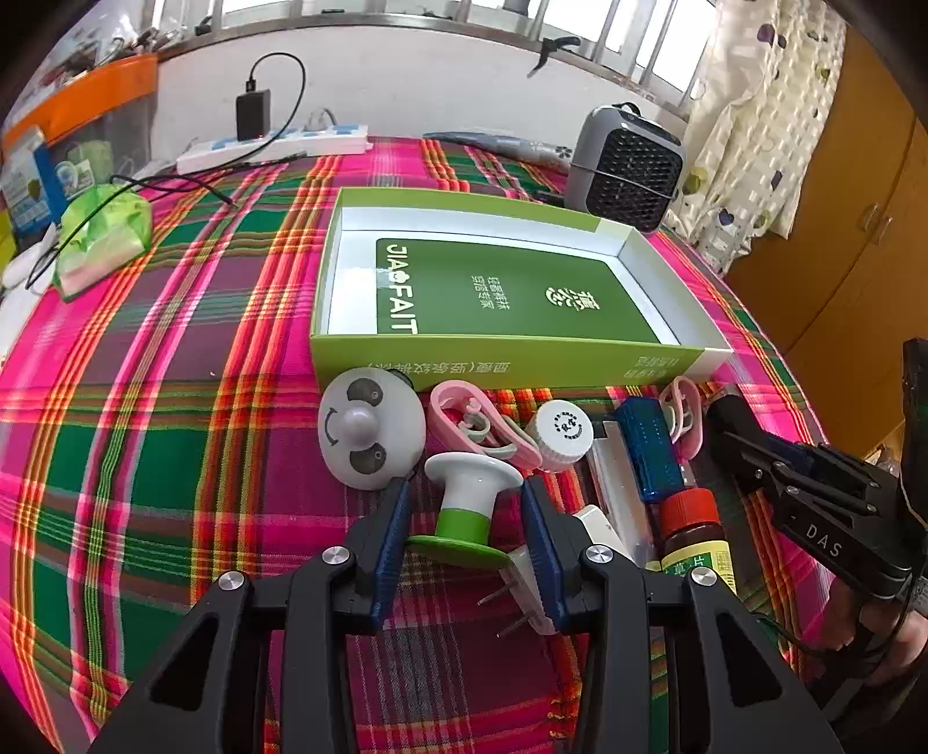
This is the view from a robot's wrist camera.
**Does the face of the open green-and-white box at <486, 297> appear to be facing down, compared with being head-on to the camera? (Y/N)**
N

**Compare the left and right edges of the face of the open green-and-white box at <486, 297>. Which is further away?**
Right

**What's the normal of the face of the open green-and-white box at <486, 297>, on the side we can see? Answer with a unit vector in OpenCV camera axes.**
(0.20, -0.62, -0.76)

